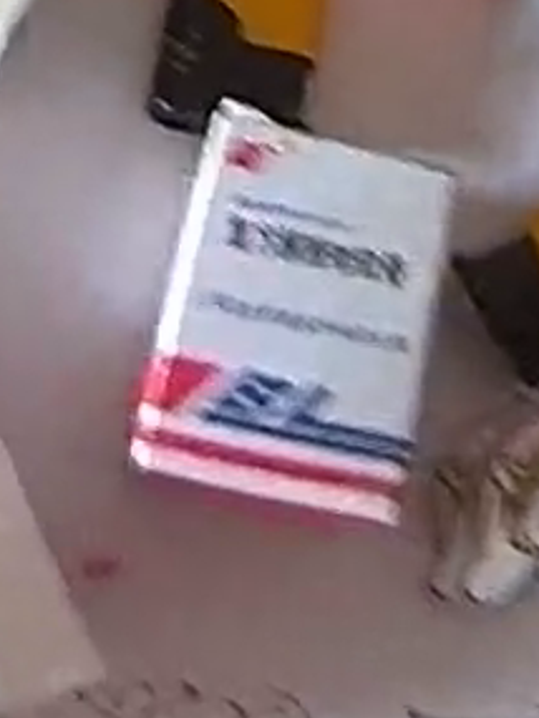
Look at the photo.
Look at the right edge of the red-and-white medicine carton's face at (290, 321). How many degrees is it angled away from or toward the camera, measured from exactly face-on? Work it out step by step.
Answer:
Normal (right, down, forward): [0.16, -0.13, -0.98]
Result: 10 degrees away
